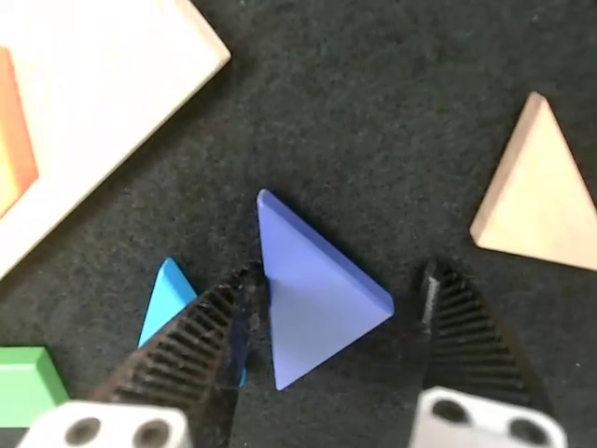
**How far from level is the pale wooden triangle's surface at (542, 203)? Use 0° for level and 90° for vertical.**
4°.

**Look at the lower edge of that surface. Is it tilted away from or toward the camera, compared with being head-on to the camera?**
Away.

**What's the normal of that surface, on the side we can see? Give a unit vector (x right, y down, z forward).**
[-0.07, 0.43, -0.90]

